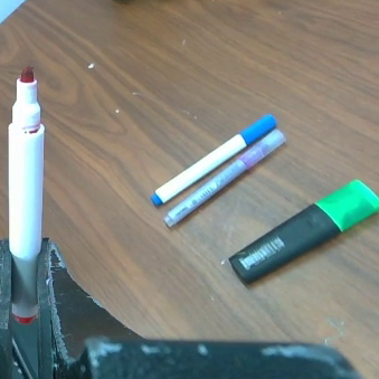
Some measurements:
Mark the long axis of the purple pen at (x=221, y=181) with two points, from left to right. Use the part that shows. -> (x=165, y=223) and (x=283, y=134)
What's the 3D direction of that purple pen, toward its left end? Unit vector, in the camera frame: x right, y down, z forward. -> [-0.77, 0.62, -0.15]
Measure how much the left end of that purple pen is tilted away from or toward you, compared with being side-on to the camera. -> Toward me by 13°
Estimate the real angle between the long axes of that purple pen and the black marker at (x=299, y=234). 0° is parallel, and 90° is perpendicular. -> 6°
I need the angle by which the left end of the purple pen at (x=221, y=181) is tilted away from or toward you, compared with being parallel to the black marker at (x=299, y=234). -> Toward me by 5°
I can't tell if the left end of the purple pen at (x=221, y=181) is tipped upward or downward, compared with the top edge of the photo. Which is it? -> Downward
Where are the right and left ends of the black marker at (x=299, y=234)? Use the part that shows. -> (x=371, y=190) and (x=236, y=273)
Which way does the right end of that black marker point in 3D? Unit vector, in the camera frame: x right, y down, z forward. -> [0.82, -0.58, 0.06]
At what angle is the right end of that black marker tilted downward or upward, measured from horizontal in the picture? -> Upward by 31°
